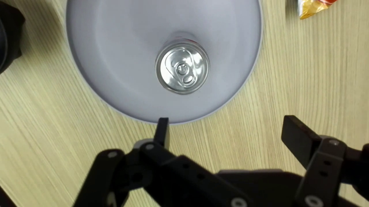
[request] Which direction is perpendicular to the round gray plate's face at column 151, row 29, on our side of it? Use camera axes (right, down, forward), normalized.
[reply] [0.01, 0.38, -0.93]
